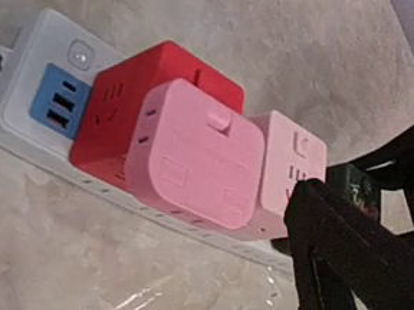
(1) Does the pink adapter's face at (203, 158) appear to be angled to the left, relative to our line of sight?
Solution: No.
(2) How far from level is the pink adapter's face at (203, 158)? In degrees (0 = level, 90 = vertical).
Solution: 6 degrees.
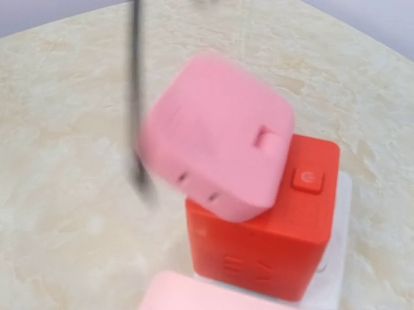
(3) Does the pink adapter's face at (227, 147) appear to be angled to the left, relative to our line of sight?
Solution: No.
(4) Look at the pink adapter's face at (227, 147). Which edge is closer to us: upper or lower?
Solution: Lower.
